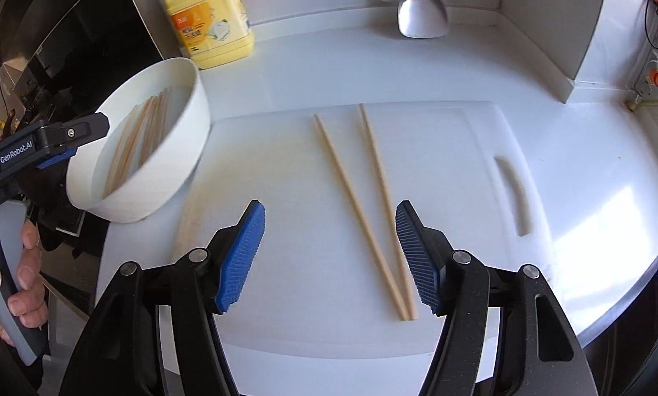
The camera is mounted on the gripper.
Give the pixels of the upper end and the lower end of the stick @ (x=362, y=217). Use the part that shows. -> (x=316, y=114) and (x=406, y=319)
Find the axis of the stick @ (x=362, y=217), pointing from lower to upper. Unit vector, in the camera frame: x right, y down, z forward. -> [-0.31, -0.83, 0.47]
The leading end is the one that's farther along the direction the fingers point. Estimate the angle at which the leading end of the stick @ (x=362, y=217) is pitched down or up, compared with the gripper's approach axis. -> Up by 35 deg
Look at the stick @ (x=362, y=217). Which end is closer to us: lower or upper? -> The lower end
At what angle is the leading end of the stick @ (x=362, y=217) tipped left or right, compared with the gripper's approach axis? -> Left by 22 deg
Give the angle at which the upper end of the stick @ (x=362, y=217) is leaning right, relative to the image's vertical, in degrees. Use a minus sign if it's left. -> -24
